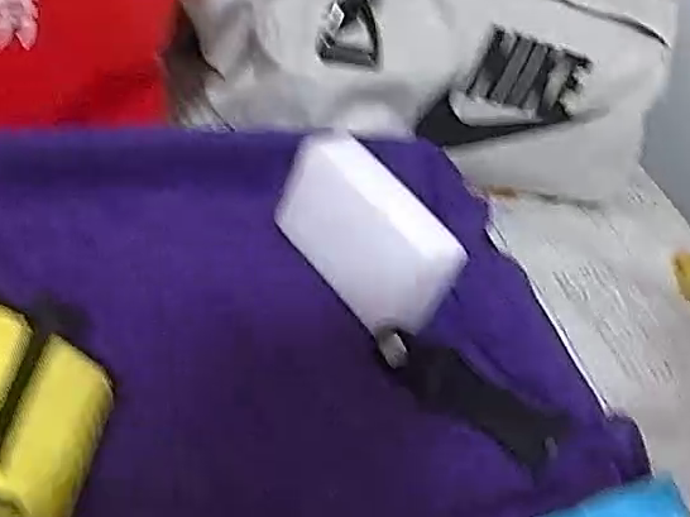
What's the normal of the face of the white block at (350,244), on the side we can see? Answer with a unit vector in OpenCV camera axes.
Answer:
x=-0.63, y=0.18, z=-0.75
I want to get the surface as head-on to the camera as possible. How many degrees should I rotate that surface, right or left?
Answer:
Turn it 39 deg right.
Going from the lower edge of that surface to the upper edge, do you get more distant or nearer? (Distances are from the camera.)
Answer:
Nearer.
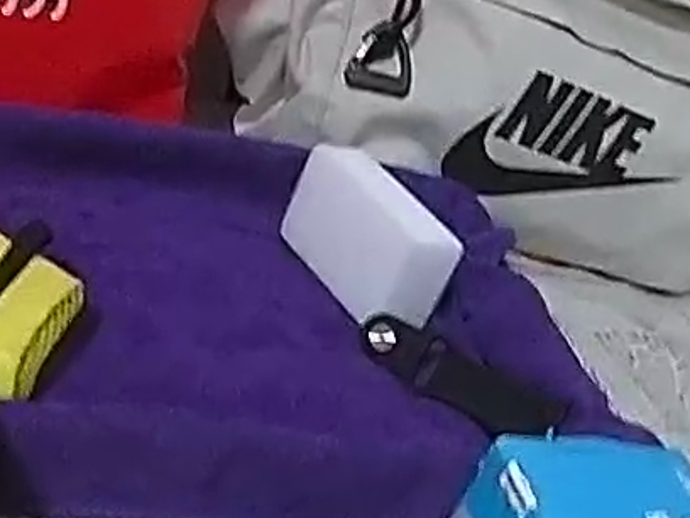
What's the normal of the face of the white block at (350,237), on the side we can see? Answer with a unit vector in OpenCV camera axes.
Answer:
x=-0.72, y=-0.04, z=-0.69
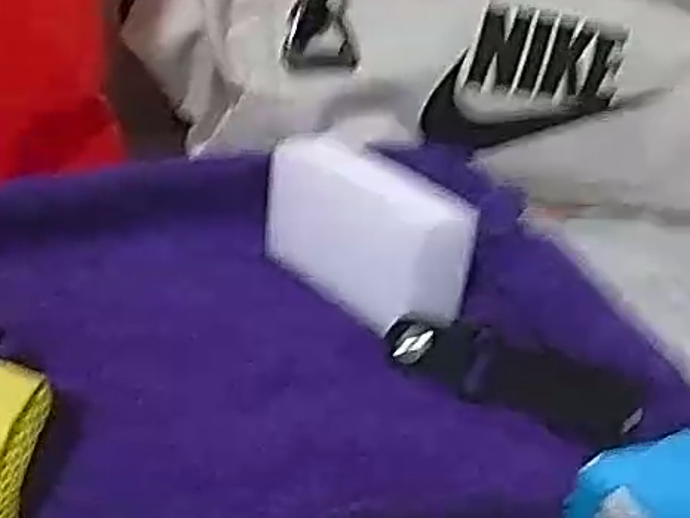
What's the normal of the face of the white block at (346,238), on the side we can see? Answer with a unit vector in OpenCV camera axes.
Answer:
x=-0.72, y=0.17, z=-0.67
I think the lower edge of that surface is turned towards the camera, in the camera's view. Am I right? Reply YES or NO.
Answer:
NO
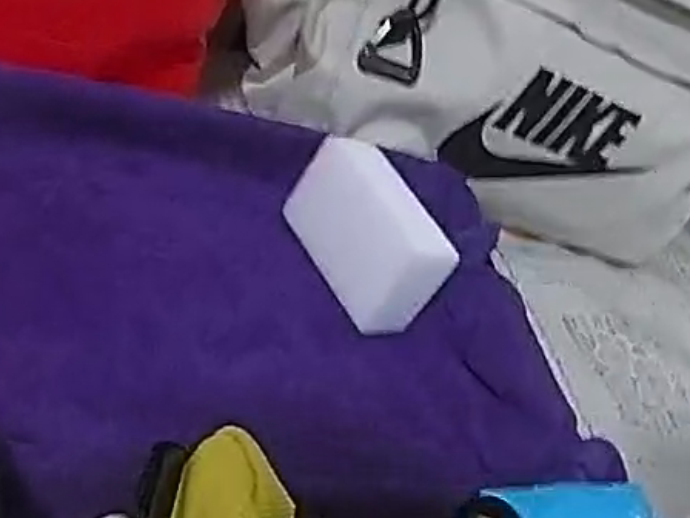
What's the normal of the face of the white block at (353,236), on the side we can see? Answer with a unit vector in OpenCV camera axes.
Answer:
x=-0.67, y=-0.01, z=-0.75
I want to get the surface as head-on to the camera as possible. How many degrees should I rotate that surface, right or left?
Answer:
Turn it 41 deg right.
